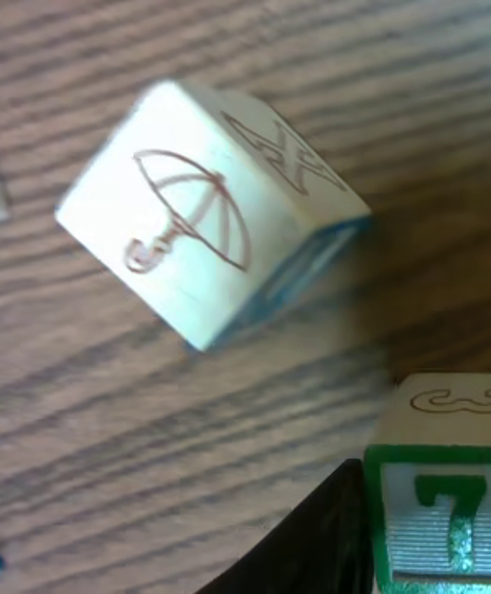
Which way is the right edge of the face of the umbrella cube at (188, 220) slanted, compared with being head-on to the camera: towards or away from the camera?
Towards
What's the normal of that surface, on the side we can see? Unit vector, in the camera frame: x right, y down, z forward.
(-0.47, 0.22, -0.85)
